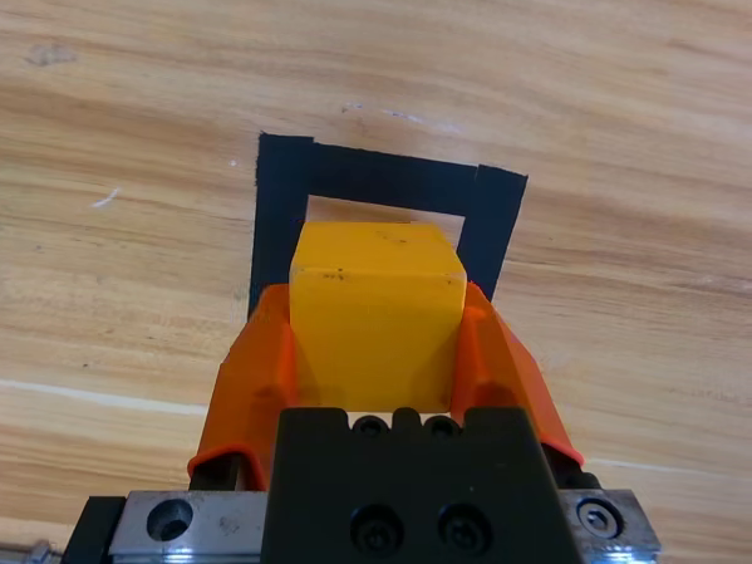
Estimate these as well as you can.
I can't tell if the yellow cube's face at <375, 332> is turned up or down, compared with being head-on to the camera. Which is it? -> down
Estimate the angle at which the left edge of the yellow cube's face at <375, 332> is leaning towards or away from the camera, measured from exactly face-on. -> 3 degrees towards
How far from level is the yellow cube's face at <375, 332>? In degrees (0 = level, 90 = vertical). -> 1 degree
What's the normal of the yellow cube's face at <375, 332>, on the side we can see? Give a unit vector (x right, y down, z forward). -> [0.04, 0.42, -0.91]
